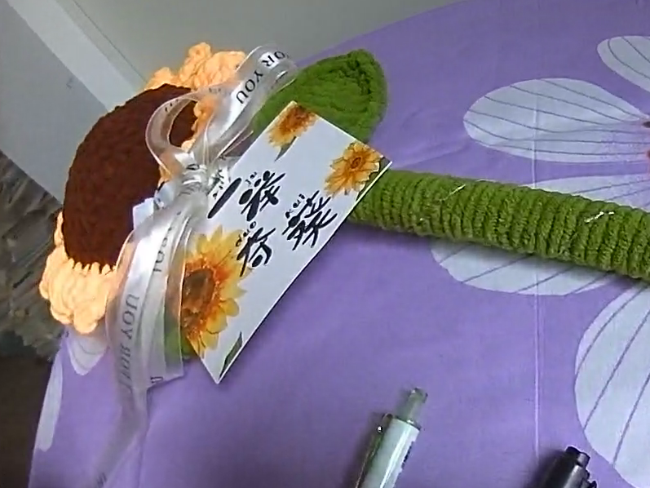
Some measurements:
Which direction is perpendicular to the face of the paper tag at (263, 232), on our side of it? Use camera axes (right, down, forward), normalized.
(-0.55, -0.43, -0.71)
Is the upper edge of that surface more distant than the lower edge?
Yes
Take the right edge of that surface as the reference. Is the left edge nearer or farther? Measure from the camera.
Farther
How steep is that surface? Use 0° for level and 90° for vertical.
10°
